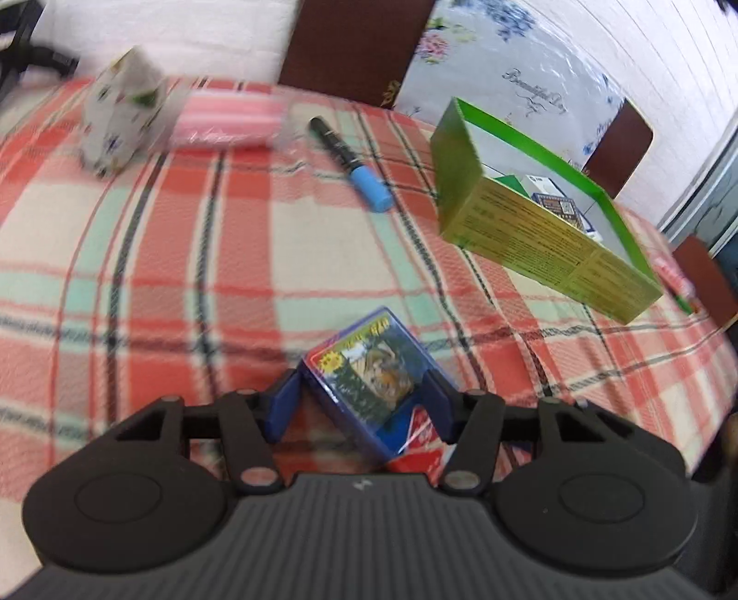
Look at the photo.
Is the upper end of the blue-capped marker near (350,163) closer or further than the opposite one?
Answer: Further
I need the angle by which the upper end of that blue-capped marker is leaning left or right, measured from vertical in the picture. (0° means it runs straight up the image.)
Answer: Left by 39°
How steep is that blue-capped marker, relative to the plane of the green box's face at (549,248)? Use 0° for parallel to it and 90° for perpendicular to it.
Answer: 54°
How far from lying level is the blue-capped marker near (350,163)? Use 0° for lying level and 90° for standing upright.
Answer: 0°
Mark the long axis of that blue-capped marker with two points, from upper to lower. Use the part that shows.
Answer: (312,118) and (387,210)
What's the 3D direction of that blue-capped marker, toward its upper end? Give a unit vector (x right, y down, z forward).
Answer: [-0.47, -0.78, 0.42]
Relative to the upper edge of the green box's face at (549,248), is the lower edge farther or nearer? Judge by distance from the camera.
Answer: Farther
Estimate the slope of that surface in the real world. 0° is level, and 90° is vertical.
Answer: 88°
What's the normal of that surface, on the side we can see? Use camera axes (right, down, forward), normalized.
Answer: [-0.11, 0.77, -0.62]
